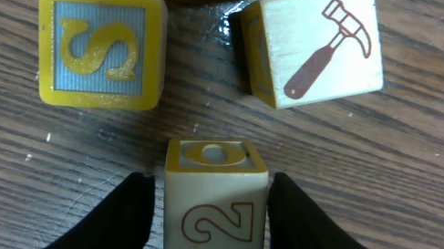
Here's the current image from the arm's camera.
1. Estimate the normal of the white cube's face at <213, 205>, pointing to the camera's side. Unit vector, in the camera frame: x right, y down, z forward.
[0.14, 0.20, -0.97]
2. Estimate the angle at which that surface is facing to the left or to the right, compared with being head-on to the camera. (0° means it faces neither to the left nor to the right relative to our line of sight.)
to the right by 7°
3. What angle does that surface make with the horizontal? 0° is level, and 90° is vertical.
4°
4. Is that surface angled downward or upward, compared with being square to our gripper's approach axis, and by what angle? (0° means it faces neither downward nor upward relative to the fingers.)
upward by 22°
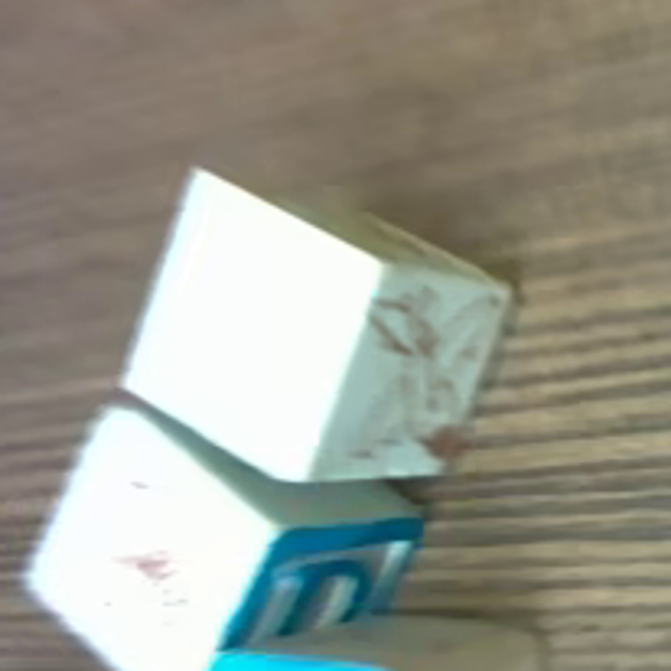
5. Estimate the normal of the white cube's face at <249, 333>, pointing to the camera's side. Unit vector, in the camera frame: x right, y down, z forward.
[-0.67, -0.07, -0.74]
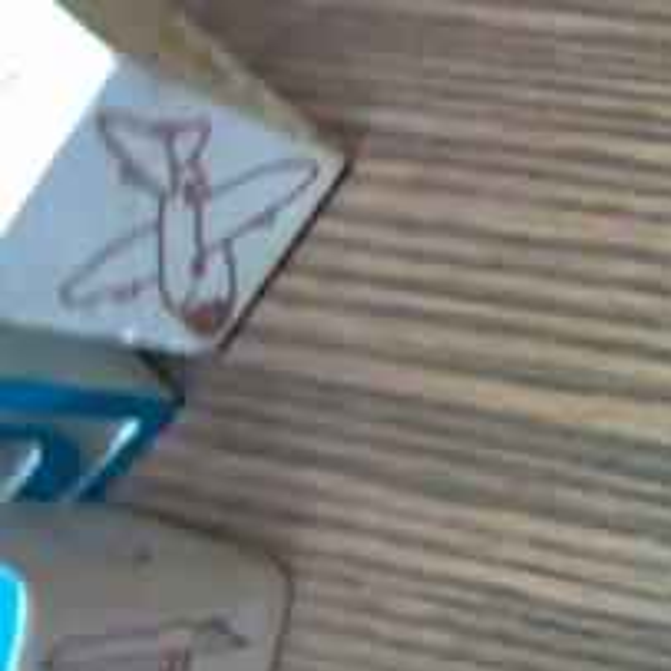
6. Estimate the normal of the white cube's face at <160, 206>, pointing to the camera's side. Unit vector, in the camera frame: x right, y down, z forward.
[0.57, 0.56, -0.59]
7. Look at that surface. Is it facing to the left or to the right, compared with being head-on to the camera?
to the right
